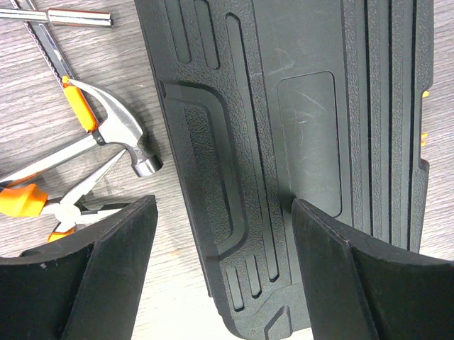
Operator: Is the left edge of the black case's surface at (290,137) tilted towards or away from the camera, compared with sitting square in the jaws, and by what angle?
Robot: towards by 7°
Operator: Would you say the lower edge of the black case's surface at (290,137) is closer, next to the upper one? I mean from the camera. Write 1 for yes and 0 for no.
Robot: 0
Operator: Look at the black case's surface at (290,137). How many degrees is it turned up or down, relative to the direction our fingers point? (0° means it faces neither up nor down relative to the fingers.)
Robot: up by 34°
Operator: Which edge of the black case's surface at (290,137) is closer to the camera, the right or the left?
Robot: left
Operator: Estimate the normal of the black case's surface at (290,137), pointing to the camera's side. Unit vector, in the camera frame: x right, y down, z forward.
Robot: (0.13, 0.28, -0.95)
